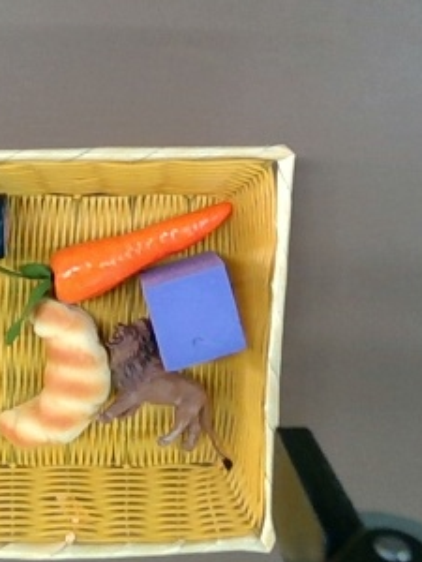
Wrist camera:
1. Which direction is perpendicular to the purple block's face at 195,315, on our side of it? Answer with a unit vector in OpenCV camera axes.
[0.11, 0.16, -0.98]
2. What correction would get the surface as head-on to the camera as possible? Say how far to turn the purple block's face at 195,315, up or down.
Turn it 12 degrees up
